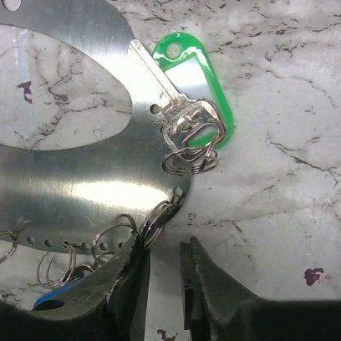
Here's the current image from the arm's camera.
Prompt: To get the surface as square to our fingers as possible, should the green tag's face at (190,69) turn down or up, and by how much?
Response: turn it 34° down

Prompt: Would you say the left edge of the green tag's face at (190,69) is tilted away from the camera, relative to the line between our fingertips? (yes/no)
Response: yes

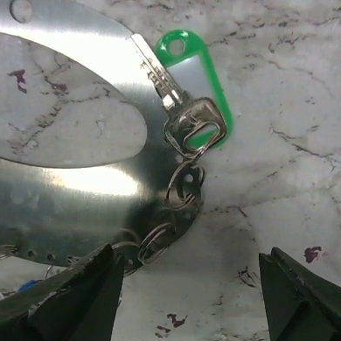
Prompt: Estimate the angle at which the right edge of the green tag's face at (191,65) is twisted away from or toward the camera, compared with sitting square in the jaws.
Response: 2° toward

